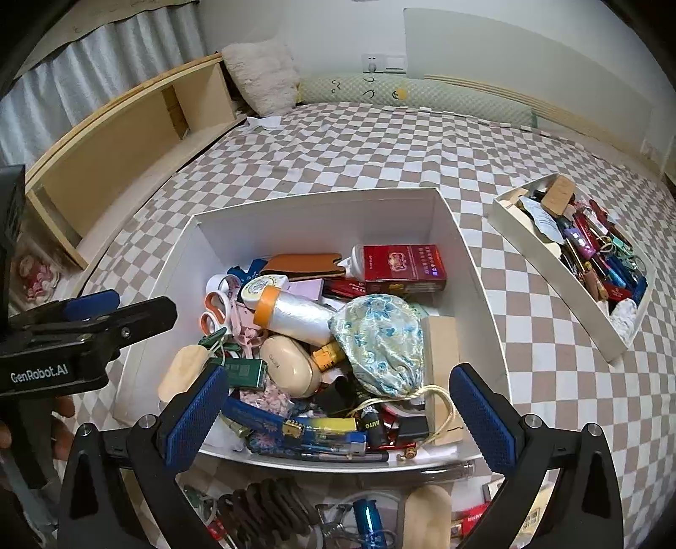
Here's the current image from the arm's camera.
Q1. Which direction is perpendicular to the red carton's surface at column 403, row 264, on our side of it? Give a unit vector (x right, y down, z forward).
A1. [-0.10, -0.64, -0.76]

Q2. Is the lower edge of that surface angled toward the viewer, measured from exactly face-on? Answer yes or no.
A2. yes

